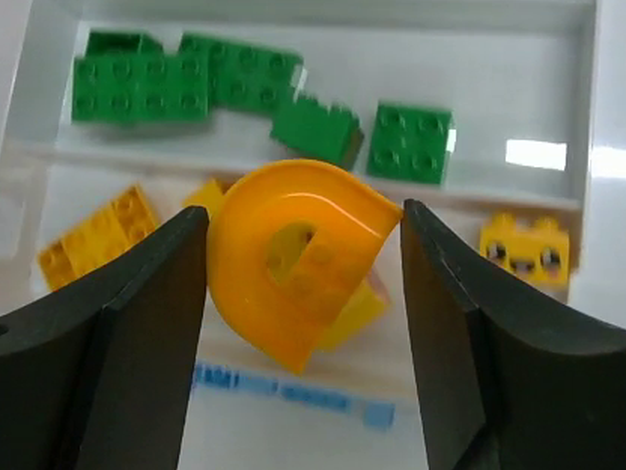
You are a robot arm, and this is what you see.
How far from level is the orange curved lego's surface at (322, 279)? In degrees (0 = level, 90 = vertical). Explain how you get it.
Normal (right, down, forward): [-0.10, 0.11, -0.99]
Up: [-0.28, -0.01, -0.96]
Result: 12 degrees
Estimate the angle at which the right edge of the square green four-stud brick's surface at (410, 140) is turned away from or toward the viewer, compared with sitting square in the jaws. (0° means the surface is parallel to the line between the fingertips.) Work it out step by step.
Normal (right, down, forward): [-0.24, -0.07, -0.97]
Line between the fingertips: [1.00, -0.01, -0.03]
Result: 12 degrees toward the viewer
